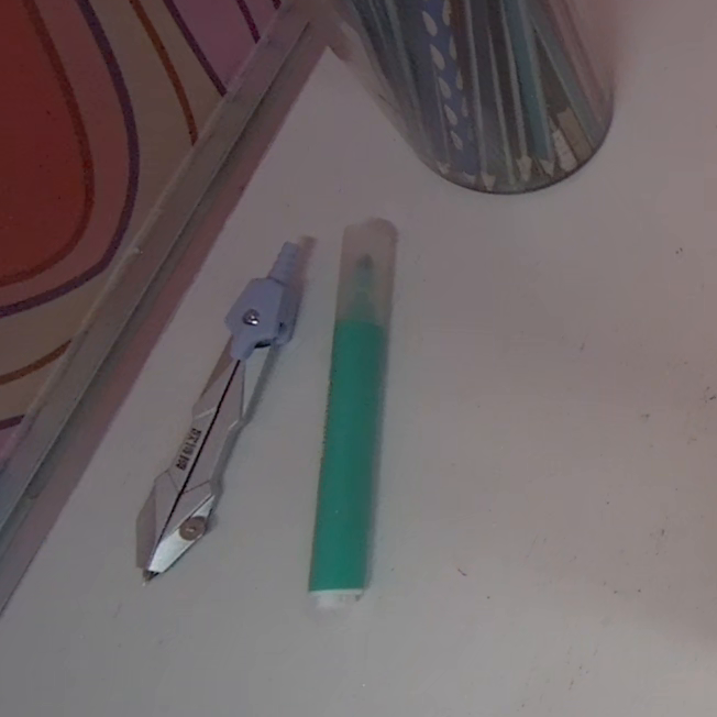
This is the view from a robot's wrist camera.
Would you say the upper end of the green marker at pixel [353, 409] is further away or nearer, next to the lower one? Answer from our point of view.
further away
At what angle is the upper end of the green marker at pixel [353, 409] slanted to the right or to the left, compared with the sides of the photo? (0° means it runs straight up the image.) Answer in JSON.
{"direction": "right", "degrees": 5}
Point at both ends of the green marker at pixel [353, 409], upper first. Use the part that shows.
[369, 216] and [337, 606]
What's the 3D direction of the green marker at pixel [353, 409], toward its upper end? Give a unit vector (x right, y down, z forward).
[0.08, -0.94, 0.32]
